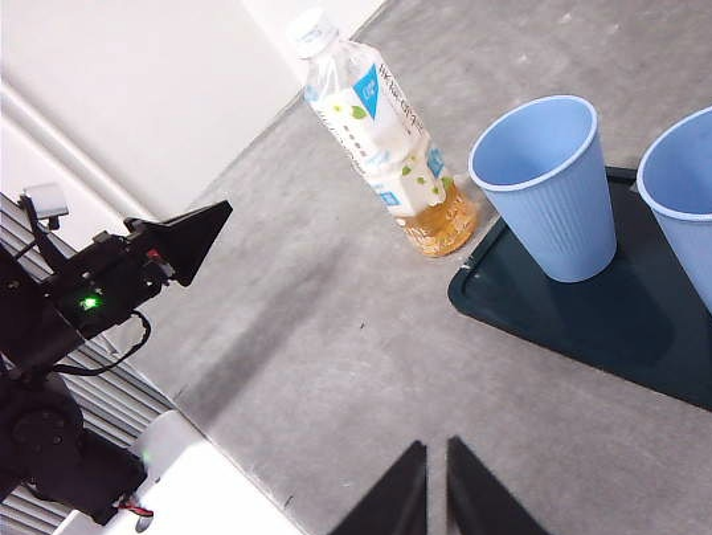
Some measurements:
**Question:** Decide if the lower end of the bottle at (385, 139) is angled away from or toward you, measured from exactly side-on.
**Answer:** away from me

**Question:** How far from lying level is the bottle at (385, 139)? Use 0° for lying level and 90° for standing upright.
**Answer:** 87°

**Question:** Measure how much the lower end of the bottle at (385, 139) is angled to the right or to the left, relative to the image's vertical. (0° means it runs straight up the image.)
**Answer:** 34° to the right

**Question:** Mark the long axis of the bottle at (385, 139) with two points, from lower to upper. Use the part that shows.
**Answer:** (458, 247) and (301, 15)

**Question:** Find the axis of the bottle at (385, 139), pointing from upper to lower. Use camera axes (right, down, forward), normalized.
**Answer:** x=0.54, y=0.60, z=0.60

